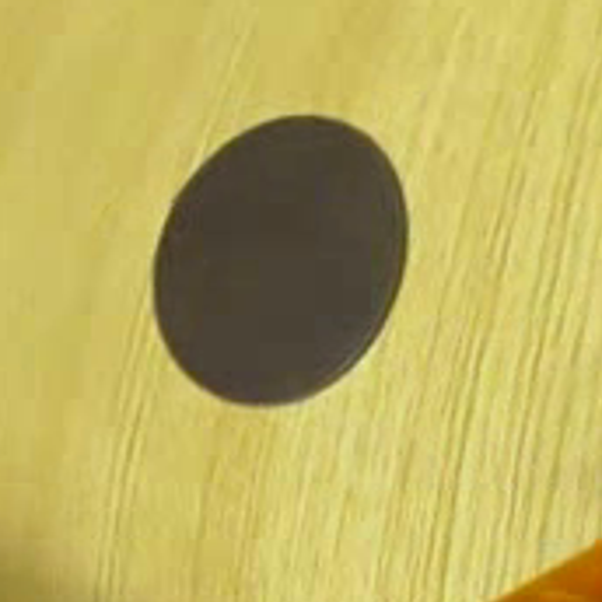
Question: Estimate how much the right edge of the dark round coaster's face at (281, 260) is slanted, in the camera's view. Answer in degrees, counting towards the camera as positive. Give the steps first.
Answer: Normal (right, down, forward): [-0.59, -0.28, -0.75]
Result: 39

